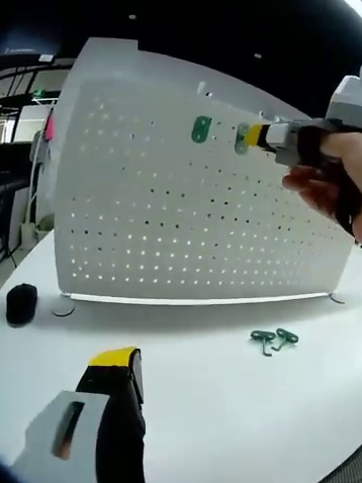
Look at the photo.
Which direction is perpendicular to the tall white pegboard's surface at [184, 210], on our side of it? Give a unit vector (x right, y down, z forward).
[0.17, 0.33, -0.93]

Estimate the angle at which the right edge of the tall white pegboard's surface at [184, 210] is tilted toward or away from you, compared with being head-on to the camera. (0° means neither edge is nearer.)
11 degrees away

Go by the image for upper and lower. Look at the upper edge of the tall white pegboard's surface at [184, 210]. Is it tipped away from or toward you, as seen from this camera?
toward

